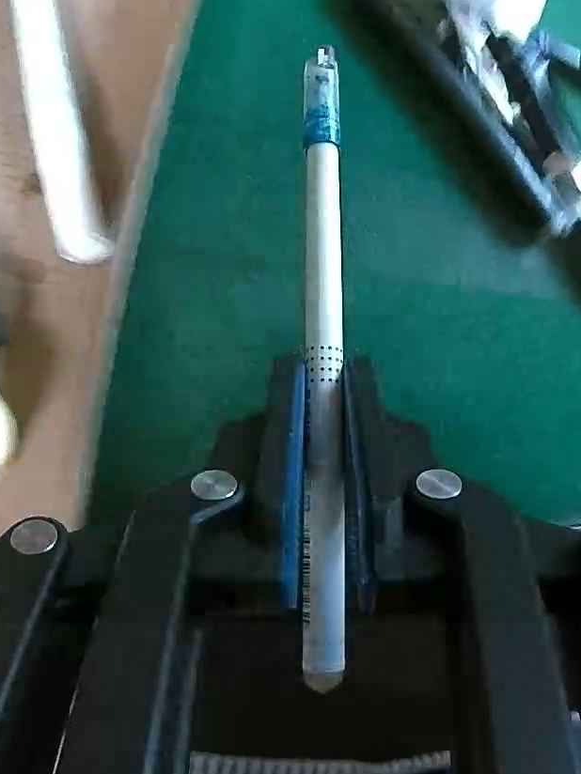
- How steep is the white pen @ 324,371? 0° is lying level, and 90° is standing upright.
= 2°.
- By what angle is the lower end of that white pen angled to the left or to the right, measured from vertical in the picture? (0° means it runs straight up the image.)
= 0°.
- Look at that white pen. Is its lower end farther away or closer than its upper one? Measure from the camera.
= Closer.
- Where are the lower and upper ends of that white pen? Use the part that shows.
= 326,691 and 321,47
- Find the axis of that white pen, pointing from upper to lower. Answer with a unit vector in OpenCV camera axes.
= x=-0.01, y=0.97, z=-0.26
